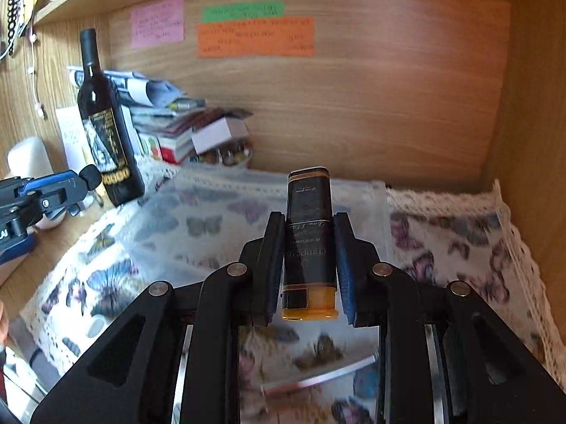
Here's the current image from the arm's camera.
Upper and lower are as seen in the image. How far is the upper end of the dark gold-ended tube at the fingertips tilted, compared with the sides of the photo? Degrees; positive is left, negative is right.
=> 0
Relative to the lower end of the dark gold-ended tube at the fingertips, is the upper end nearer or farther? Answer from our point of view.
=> Farther
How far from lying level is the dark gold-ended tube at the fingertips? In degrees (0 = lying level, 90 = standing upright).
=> 17 degrees
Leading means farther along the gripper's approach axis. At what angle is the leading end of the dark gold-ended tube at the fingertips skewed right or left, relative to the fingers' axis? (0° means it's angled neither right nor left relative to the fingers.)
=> 0 degrees
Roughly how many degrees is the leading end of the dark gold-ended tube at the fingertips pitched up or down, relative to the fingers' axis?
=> 31 degrees up
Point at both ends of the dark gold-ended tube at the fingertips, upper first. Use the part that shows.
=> column 309, row 167 and column 310, row 320
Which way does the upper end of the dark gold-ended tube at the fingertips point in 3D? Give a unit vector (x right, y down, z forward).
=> (0.06, -0.85, 0.53)
